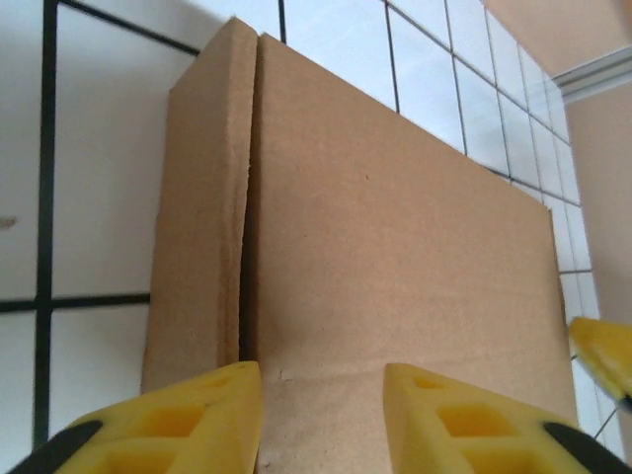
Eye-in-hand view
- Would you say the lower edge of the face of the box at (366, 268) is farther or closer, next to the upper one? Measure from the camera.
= closer
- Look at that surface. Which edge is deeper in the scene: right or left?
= right
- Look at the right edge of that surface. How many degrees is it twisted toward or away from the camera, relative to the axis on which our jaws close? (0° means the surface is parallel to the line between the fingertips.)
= 44 degrees away
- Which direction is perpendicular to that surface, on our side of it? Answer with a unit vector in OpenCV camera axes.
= [0.69, -0.16, -0.70]
